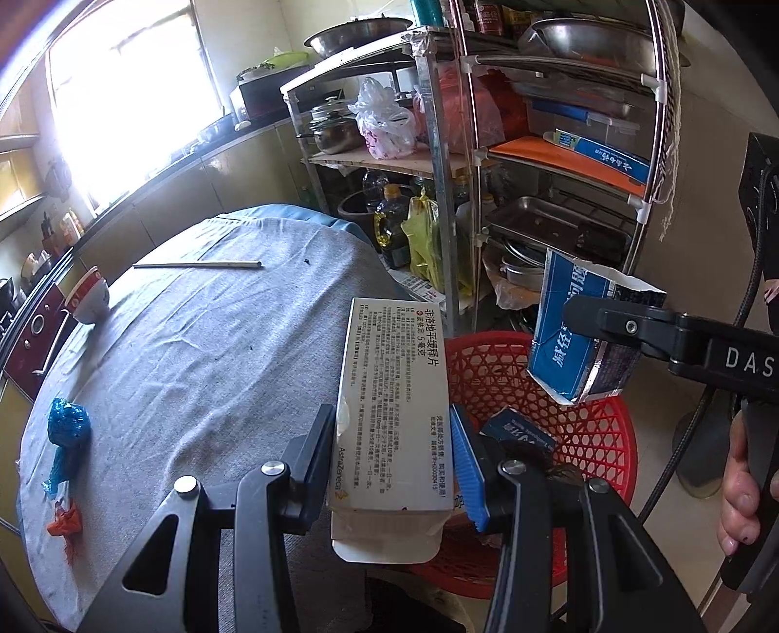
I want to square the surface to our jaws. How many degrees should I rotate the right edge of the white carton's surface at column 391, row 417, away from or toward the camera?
Turn it 2 deg toward the camera

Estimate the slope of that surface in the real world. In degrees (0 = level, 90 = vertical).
14 deg

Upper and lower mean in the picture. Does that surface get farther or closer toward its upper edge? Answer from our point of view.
Farther

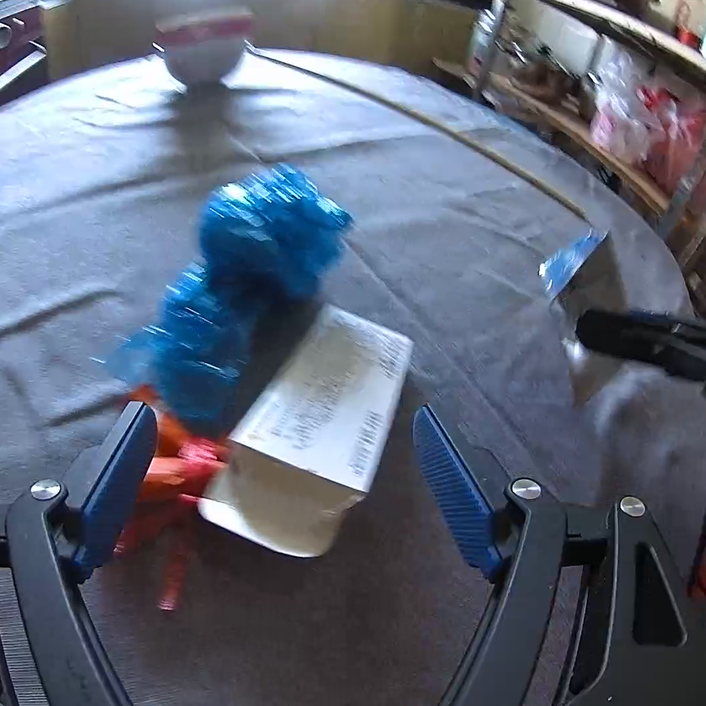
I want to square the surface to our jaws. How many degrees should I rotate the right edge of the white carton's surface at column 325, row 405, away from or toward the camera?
Turn it 7 deg toward the camera

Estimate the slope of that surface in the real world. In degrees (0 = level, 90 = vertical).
12 deg

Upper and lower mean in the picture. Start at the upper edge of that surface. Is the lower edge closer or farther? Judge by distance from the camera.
Closer

